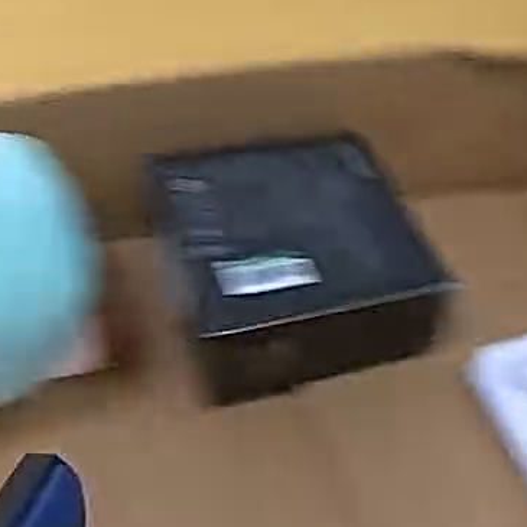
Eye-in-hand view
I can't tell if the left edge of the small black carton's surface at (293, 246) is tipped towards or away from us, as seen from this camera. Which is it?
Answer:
Towards.
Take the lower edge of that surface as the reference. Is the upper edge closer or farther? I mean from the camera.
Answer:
Farther.
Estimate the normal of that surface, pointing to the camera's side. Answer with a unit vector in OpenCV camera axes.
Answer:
(0.10, -0.68, -0.73)
